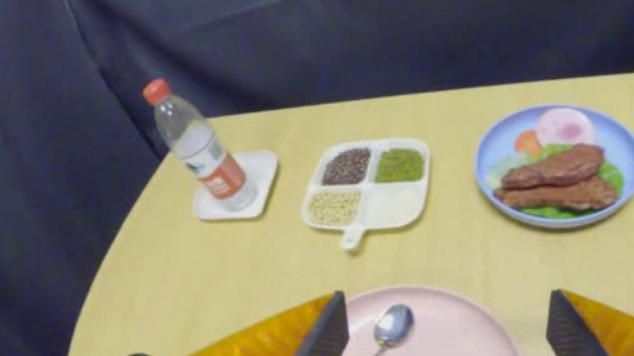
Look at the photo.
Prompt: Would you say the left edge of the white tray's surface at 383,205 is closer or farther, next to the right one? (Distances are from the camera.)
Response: farther

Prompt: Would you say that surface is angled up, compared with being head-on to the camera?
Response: yes

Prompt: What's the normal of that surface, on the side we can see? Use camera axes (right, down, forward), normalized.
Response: (-0.33, -0.63, -0.70)

